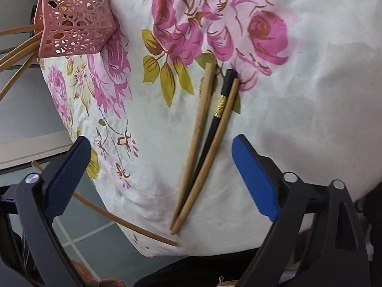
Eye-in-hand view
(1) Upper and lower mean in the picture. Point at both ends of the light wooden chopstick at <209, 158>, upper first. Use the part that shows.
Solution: <238, 78> and <173, 234>
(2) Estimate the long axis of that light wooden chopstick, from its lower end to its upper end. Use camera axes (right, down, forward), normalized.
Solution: x=0.24, y=-0.79, z=-0.56
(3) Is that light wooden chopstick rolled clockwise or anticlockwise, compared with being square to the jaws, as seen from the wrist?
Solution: clockwise
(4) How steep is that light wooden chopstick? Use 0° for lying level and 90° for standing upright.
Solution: 1 deg
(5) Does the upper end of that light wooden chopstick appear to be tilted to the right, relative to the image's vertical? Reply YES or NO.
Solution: YES
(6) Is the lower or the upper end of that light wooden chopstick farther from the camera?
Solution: lower
